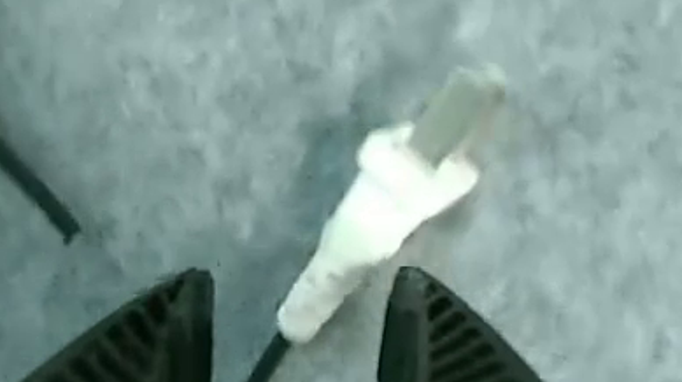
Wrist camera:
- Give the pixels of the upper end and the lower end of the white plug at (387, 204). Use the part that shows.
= (493, 69) and (283, 336)
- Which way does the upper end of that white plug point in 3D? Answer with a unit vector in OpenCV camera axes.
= x=0.58, y=-0.77, z=-0.27
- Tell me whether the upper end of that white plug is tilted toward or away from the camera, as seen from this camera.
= toward
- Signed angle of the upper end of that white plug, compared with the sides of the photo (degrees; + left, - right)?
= -38
